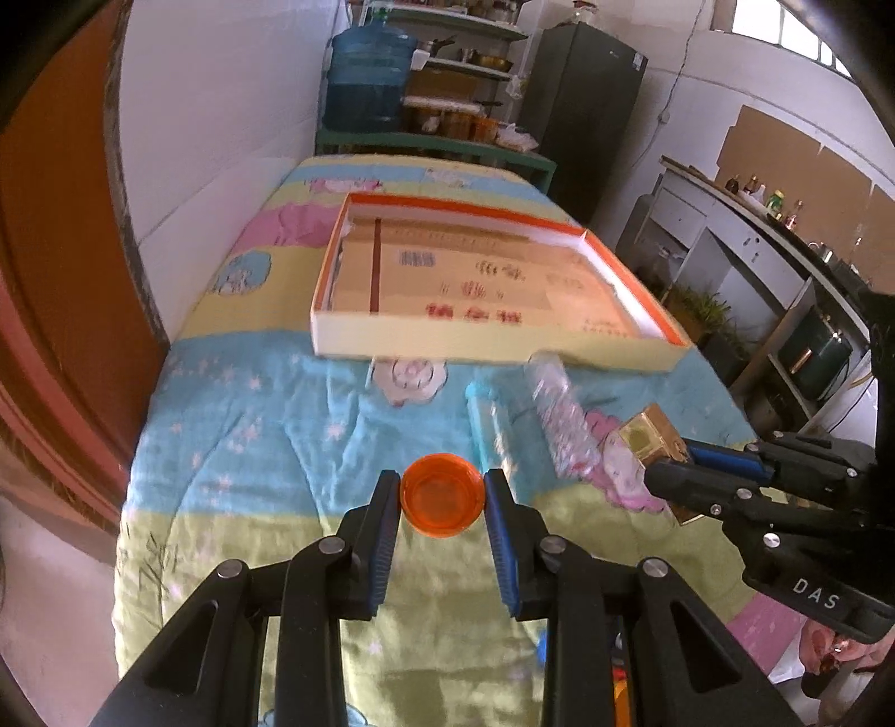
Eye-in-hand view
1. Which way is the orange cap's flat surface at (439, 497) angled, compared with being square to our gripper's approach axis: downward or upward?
up
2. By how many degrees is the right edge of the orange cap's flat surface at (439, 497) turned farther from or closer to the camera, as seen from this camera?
0°
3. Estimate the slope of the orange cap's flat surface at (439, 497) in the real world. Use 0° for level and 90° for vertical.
27°
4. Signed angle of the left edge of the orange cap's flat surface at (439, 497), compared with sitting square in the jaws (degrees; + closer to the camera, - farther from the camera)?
0
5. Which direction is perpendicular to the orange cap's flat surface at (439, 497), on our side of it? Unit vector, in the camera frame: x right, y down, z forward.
(0.03, -0.33, -0.94)
